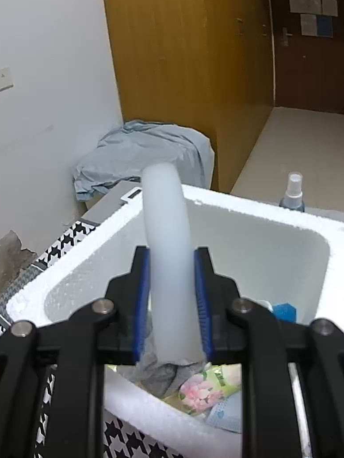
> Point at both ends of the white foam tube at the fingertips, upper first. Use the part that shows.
(162, 163) and (179, 364)
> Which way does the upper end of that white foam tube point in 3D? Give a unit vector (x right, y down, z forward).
[-0.08, -0.97, 0.22]
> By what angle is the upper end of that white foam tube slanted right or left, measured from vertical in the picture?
left by 5°
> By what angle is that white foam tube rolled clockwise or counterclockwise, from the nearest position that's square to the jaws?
counterclockwise by 6°
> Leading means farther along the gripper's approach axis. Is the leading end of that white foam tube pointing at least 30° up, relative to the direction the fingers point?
yes
